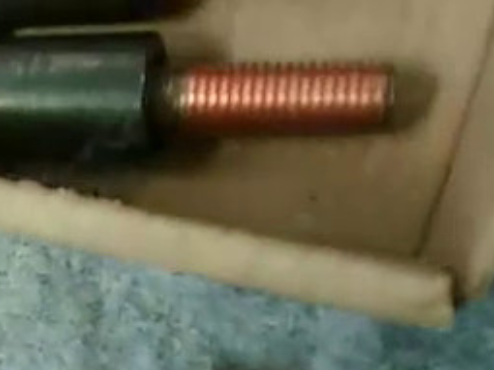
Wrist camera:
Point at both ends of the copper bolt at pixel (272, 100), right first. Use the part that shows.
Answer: (393, 95) and (157, 105)
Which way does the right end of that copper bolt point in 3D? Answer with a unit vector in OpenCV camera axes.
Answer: (1.00, 0.03, -0.09)
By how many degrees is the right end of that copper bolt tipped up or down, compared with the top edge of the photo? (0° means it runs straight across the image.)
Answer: 2 degrees up
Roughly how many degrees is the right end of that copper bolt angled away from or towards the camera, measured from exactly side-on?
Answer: 4 degrees towards
